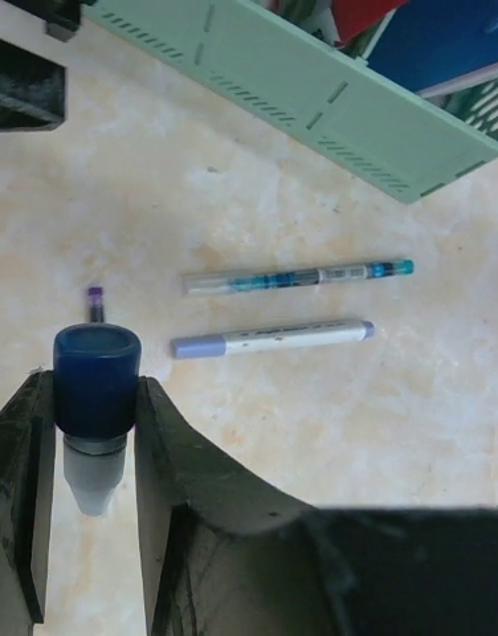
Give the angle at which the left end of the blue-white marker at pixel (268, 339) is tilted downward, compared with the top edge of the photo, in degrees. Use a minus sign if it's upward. 7
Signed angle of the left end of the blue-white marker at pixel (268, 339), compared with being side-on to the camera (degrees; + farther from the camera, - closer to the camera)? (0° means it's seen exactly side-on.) -16
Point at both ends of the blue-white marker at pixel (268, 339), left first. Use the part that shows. (172, 350) and (374, 327)
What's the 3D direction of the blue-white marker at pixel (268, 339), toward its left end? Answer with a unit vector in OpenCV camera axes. [-0.96, 0.11, -0.24]
